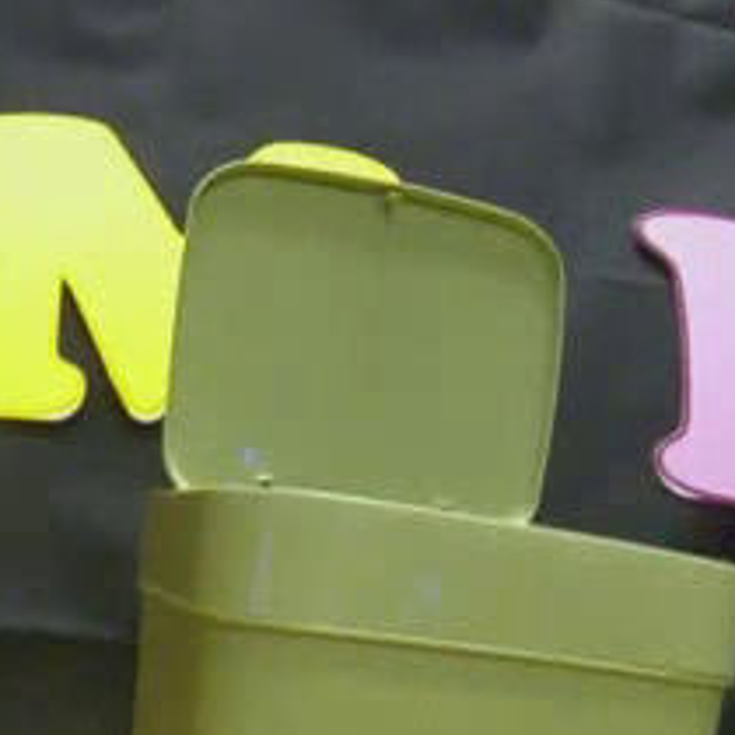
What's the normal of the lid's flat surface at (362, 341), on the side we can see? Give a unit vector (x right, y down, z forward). [0.31, -0.11, -0.94]
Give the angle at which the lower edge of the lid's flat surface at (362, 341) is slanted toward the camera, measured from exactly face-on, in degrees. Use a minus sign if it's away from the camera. 8
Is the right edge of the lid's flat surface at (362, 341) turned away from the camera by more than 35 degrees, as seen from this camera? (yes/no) No
